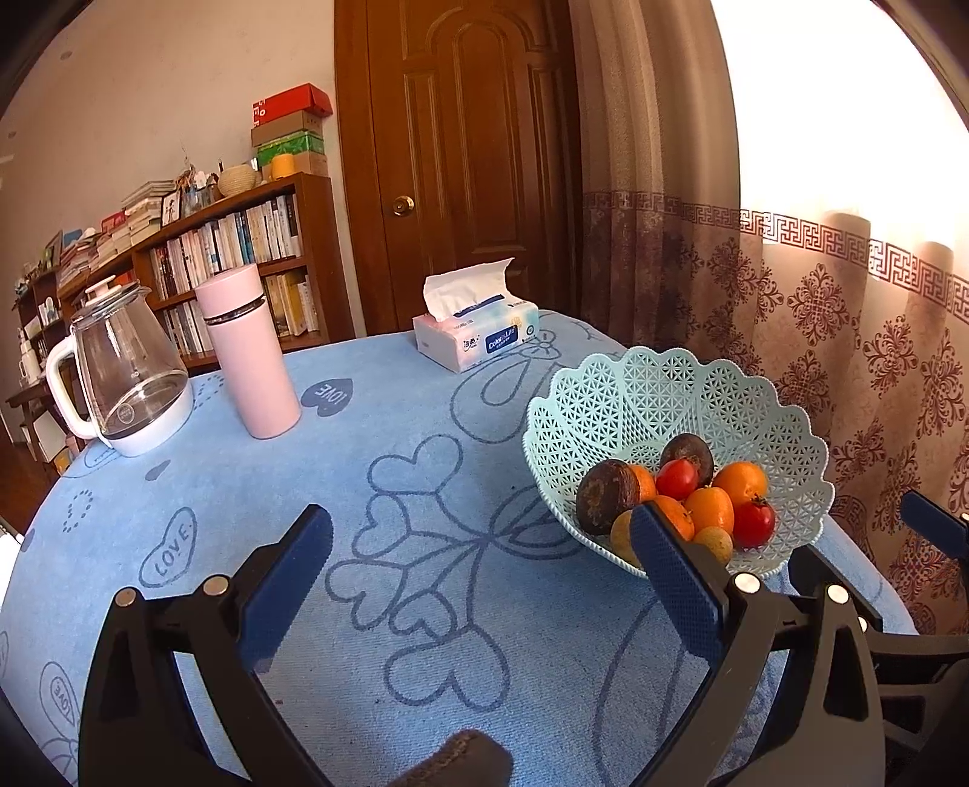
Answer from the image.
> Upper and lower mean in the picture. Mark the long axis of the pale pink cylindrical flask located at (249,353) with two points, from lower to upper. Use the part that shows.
(280,433) and (226,270)
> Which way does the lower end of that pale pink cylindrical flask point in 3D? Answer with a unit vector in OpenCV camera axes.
[0.06, 0.85, 0.53]
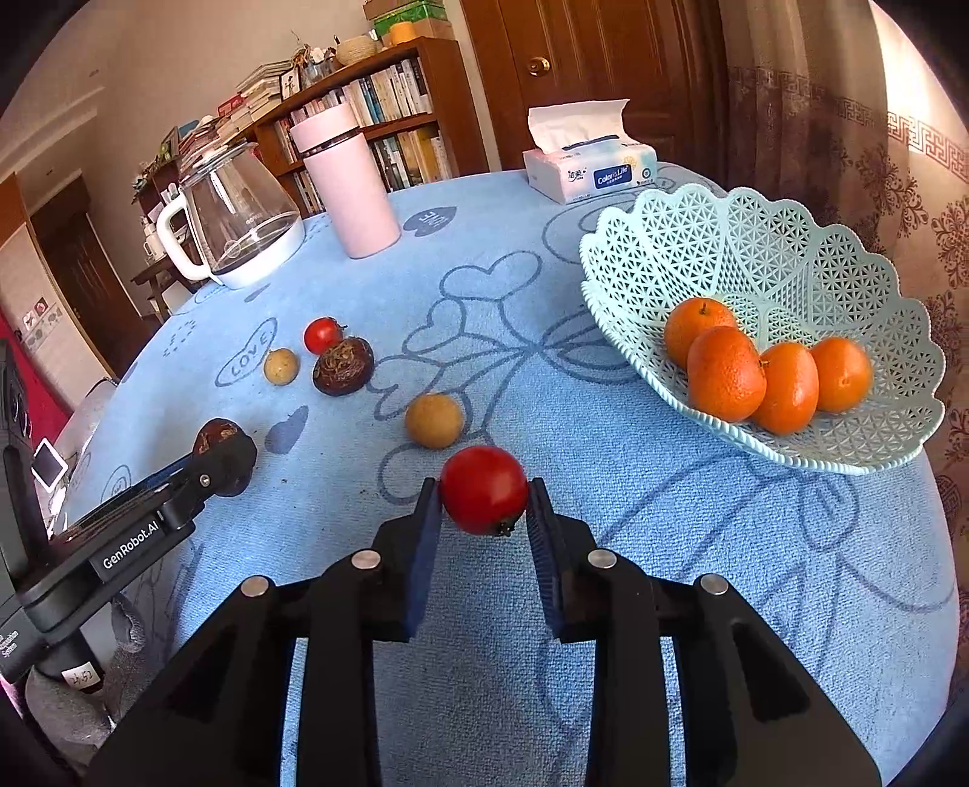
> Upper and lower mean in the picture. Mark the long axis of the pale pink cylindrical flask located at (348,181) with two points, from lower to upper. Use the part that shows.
(379,250) and (319,112)
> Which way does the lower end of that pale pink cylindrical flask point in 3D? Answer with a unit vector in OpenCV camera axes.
[0.23, 0.64, 0.74]
